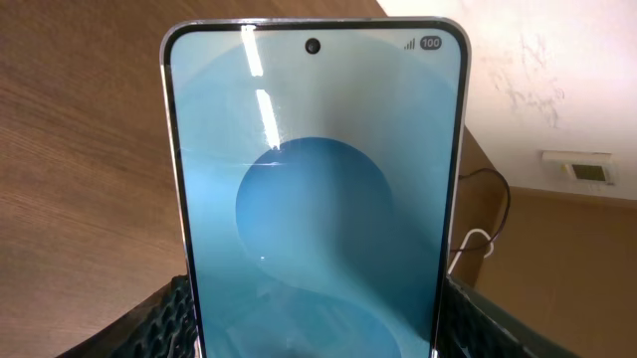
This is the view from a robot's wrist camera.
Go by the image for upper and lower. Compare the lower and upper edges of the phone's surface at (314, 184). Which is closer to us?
Upper.
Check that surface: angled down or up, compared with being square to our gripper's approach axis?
Up.
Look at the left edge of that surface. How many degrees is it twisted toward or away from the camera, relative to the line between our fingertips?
Away by 1 degree.
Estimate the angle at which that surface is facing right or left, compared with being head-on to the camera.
Left by 2 degrees.
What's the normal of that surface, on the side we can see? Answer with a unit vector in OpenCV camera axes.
[-0.02, 0.25, -0.97]
